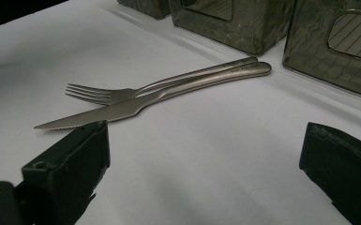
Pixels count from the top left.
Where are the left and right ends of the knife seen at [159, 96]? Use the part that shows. [37, 134] and [269, 62]
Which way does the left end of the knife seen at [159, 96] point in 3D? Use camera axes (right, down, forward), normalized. [-0.95, 0.30, -0.06]
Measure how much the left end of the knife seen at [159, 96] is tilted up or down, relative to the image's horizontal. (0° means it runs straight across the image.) 17 degrees down
